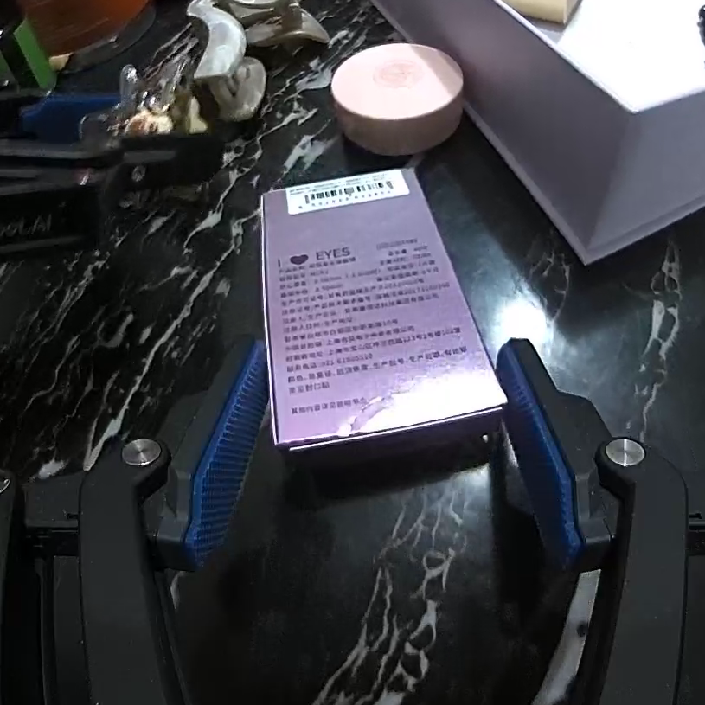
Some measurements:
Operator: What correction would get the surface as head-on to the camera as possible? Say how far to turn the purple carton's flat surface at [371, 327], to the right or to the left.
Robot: turn it right by 5°
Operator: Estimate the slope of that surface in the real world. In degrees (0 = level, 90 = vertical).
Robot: 8°
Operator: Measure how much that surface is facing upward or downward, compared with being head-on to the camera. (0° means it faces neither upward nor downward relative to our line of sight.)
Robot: up by 36°
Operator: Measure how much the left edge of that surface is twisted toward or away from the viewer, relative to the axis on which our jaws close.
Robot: away by 3°
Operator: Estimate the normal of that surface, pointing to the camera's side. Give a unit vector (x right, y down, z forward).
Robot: x=-0.10, y=-0.55, z=-0.83
